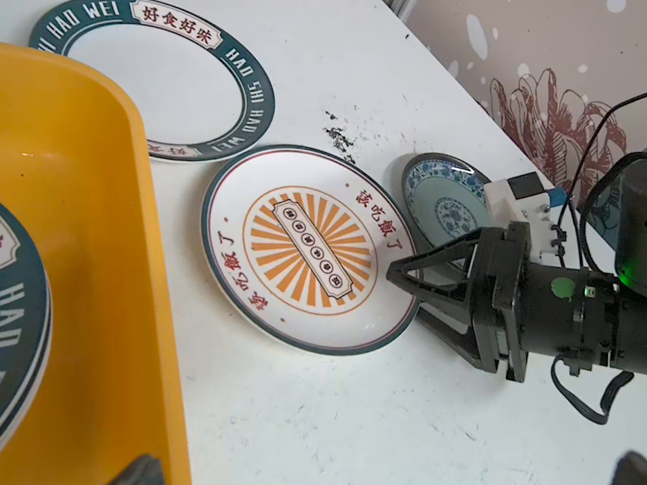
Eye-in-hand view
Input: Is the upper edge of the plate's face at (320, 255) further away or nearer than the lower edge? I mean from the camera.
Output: further away
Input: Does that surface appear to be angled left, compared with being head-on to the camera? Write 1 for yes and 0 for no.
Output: 0
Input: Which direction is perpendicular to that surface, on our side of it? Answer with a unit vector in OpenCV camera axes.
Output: [0.39, -0.55, -0.74]
